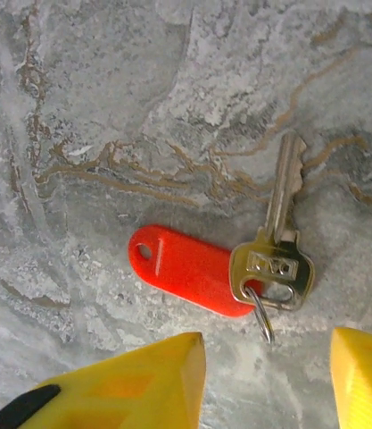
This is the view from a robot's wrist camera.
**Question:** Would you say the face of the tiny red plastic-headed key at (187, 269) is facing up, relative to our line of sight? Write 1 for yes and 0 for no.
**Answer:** 0

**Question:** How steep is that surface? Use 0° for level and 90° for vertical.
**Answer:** 2 degrees

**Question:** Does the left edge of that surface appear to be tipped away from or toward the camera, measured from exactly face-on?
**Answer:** away

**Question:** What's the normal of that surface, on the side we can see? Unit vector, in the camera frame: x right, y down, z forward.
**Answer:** (-0.51, 0.22, -0.83)

